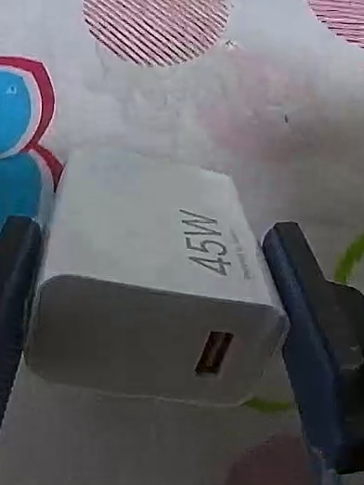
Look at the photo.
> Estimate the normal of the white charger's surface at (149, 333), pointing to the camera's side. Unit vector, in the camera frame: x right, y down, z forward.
x=0.08, y=0.50, z=-0.86
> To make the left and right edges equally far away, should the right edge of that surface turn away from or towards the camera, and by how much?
turn it 2° towards the camera
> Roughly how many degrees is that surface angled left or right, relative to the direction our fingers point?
1° right
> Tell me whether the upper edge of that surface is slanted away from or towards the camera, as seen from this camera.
towards the camera
